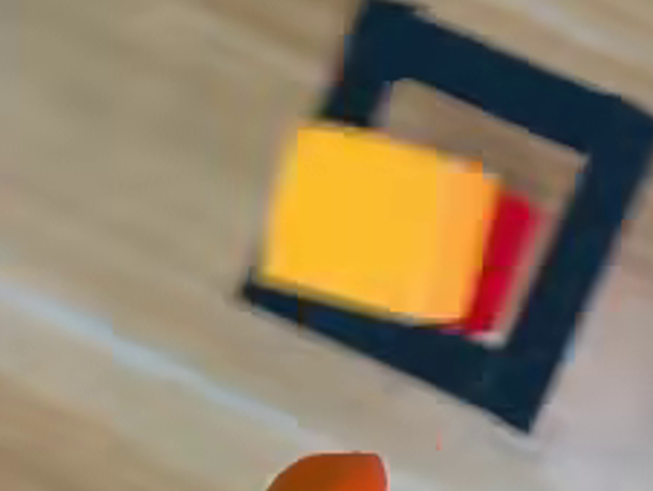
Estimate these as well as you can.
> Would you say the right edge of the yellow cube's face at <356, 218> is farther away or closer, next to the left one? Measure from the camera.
Closer.
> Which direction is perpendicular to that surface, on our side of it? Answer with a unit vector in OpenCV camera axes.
(-0.38, -0.09, -0.92)
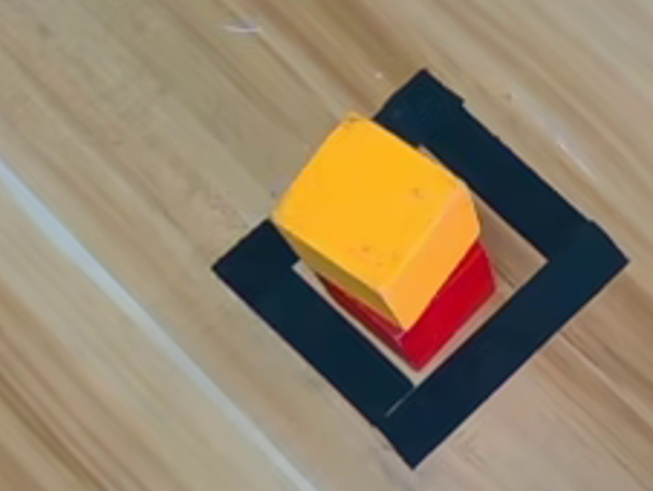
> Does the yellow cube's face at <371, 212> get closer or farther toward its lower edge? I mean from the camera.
Closer.
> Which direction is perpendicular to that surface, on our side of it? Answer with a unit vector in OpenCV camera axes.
(-0.21, -0.34, -0.91)
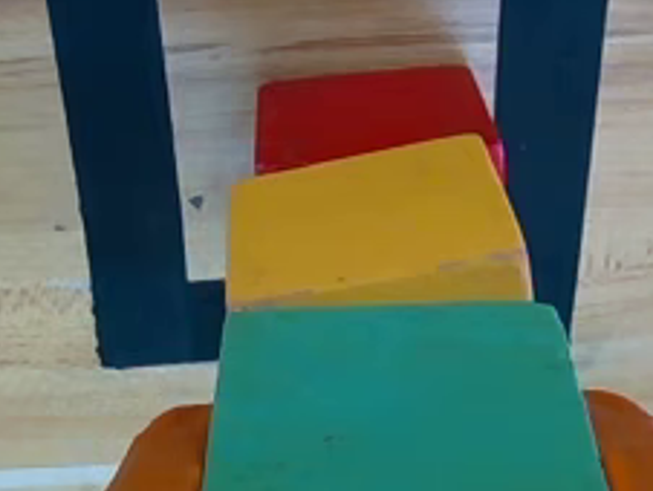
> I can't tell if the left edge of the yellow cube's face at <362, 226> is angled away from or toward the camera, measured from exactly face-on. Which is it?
Away.
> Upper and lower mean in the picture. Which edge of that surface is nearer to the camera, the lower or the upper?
Lower.
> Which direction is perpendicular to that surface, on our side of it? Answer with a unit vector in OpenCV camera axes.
(-0.19, -0.80, -0.57)
